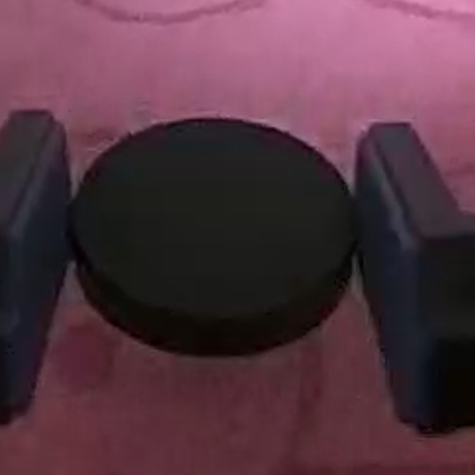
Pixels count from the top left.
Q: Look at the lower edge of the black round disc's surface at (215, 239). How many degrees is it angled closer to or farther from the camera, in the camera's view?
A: Closer by 42 degrees
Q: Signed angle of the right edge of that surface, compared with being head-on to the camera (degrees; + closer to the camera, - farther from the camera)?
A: -1
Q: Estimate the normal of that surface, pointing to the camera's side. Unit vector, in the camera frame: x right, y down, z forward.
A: [0.03, -0.68, -0.74]
